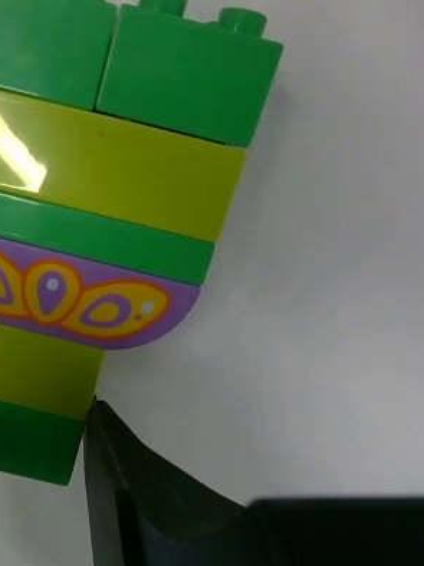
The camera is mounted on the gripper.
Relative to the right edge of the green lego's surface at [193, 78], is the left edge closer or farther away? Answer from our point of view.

closer

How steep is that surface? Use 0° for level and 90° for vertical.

3 deg

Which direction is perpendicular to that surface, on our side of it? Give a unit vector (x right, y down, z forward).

x=0.24, y=0.23, z=-0.94

